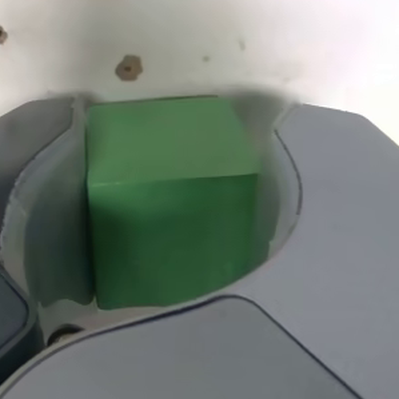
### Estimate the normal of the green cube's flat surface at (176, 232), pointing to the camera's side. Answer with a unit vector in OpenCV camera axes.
x=0.15, y=0.44, z=-0.88

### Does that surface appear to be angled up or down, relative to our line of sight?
down

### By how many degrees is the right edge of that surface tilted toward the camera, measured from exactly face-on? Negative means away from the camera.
-7

